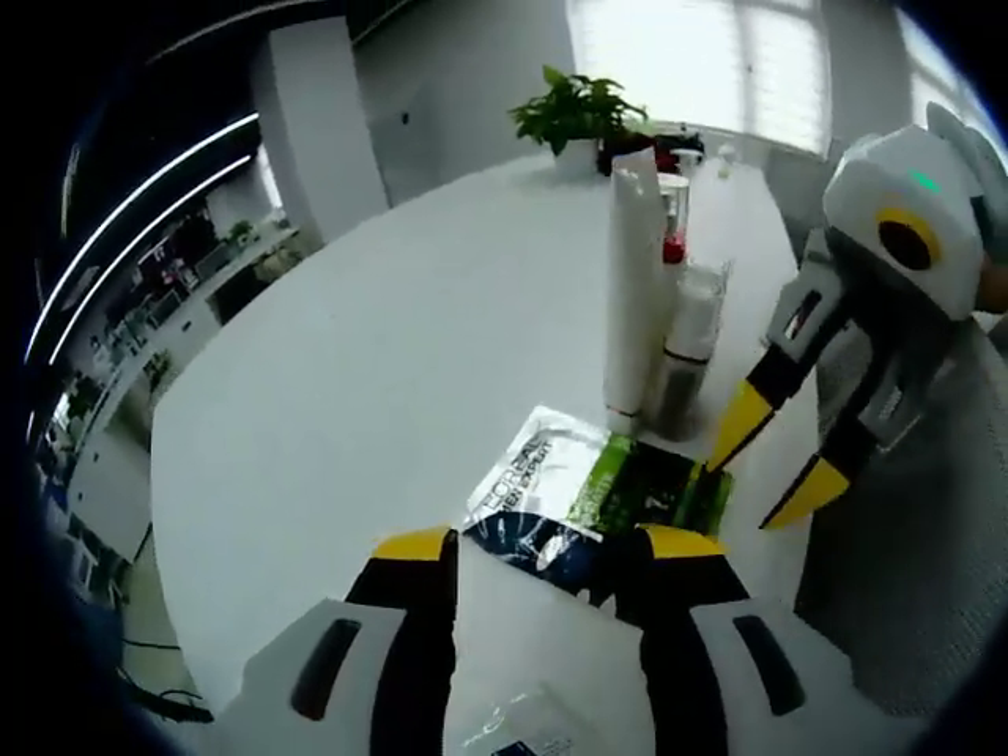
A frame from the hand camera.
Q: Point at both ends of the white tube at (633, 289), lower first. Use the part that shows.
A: (617, 432) and (637, 147)
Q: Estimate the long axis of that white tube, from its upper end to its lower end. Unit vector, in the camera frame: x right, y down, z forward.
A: [0.17, 0.70, 0.69]
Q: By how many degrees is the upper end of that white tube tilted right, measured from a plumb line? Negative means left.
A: 2
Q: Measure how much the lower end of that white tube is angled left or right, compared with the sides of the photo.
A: 4 degrees left.
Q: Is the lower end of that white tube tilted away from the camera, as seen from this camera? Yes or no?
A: Yes.
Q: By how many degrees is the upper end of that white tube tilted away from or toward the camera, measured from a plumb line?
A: 1 degree away from the camera.
